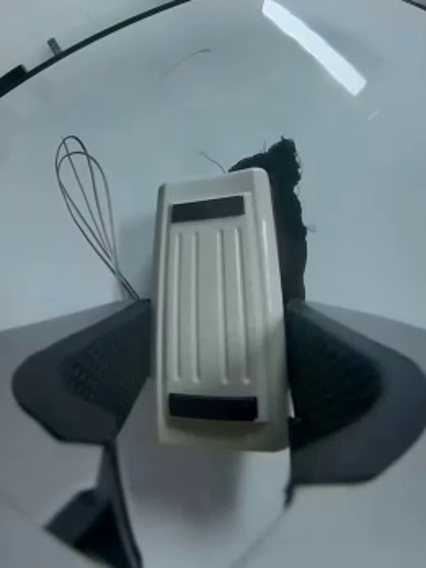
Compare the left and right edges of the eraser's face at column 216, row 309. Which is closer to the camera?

Right

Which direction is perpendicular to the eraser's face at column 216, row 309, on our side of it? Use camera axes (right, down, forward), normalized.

x=-0.17, y=-0.10, z=-0.98

